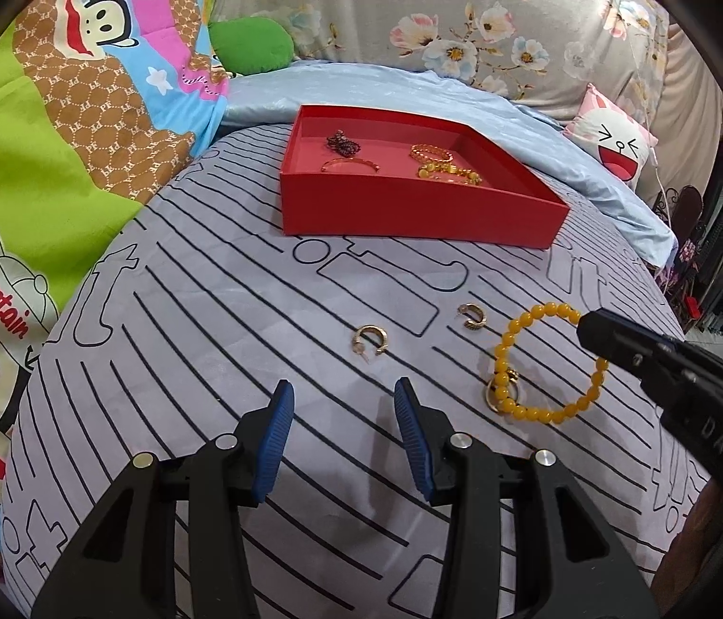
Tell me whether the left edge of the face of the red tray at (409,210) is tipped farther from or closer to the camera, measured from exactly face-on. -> Closer.
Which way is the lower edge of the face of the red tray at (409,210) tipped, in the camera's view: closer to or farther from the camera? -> Farther.
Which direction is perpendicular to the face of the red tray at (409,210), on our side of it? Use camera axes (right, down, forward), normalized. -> (0.11, 0.80, -0.59)
